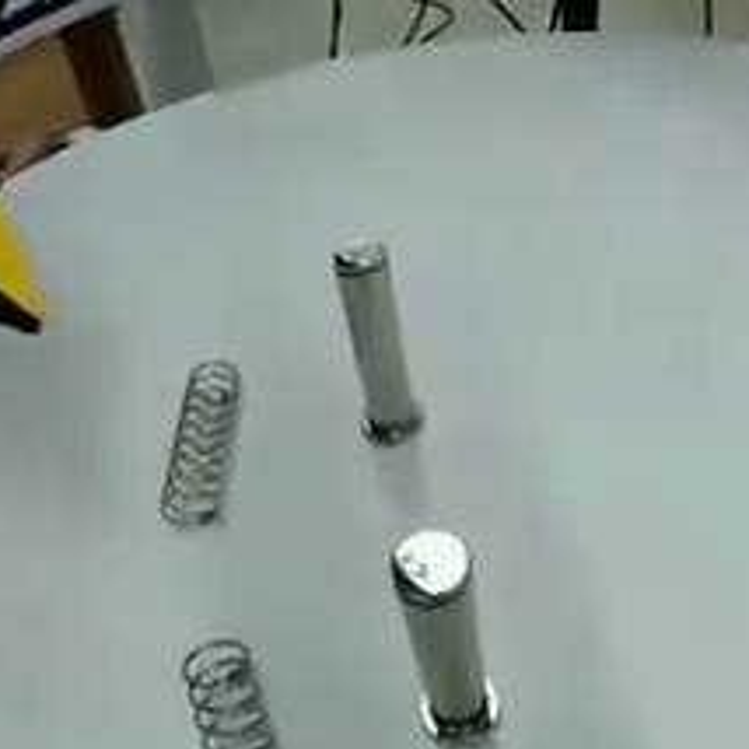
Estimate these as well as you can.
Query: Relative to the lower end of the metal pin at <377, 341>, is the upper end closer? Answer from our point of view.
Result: Yes
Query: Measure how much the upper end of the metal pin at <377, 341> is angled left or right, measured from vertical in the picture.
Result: Left by 11°
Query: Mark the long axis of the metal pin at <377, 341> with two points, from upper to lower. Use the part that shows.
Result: <358, 242> and <397, 442>
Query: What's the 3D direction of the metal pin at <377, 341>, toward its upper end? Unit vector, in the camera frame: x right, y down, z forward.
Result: x=-0.16, y=-0.73, z=-0.67
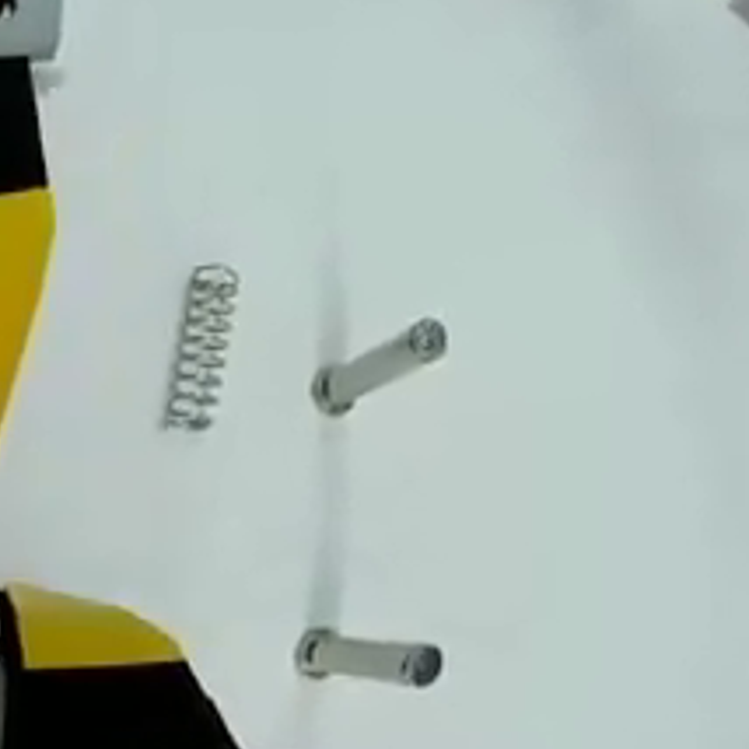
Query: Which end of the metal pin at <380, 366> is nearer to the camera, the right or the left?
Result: The right end
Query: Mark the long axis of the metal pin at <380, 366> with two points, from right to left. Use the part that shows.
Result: <445, 332> and <314, 399>
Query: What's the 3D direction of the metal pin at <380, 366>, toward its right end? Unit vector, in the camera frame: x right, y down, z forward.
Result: x=0.54, y=-0.24, z=-0.81
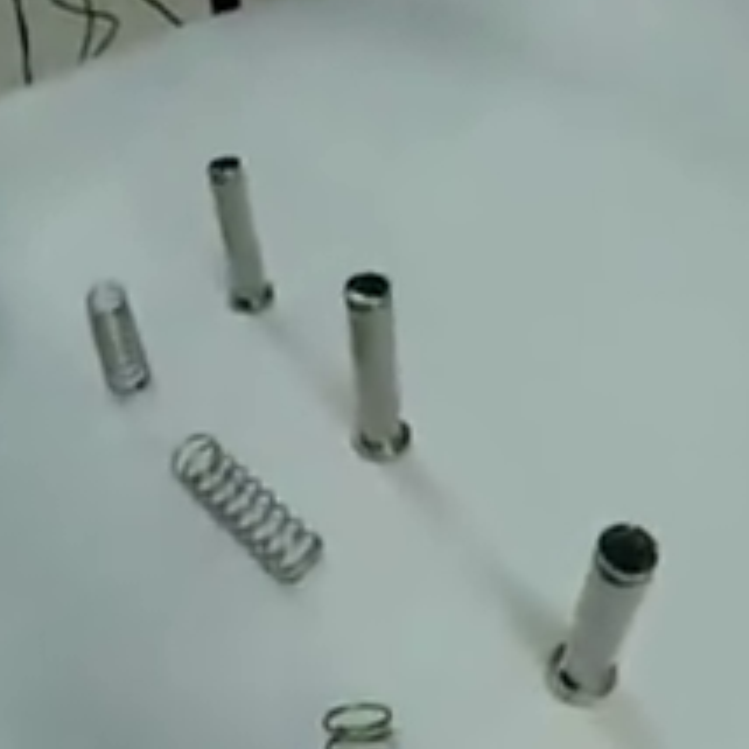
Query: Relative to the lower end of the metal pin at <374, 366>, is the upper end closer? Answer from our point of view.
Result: Yes
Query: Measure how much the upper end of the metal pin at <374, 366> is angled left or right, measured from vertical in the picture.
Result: Left by 4°
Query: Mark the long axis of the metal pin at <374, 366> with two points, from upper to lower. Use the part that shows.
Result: <368, 273> and <382, 460>
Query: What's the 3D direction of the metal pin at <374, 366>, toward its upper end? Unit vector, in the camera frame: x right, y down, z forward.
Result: x=-0.06, y=-0.71, z=-0.70
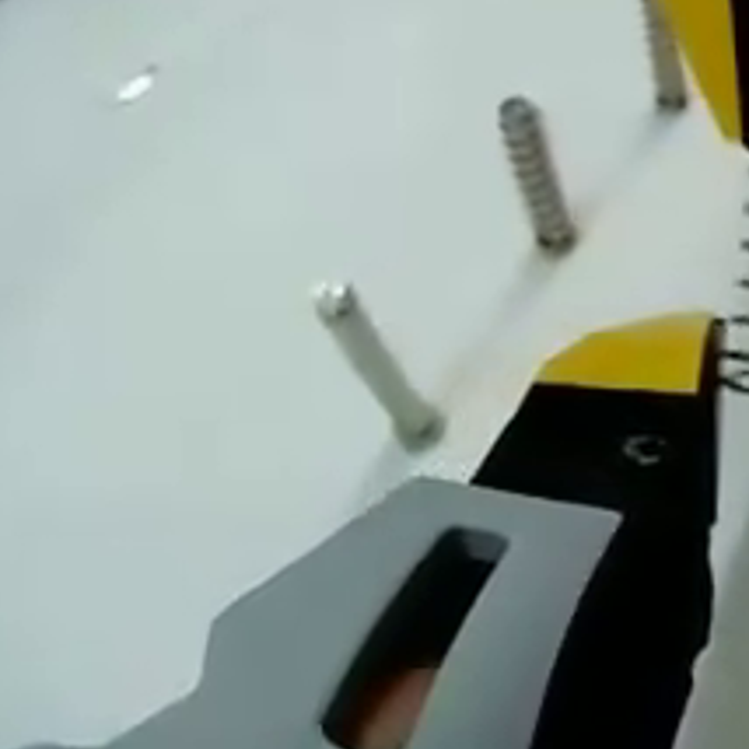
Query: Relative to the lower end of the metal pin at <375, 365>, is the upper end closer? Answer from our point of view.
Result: Yes
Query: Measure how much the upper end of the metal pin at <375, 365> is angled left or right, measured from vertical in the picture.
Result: Left by 34°
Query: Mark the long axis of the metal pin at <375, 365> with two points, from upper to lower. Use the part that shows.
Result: <325, 284> and <431, 443>
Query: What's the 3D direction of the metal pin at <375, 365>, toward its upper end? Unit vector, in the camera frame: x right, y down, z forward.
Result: x=-0.38, y=-0.59, z=-0.71
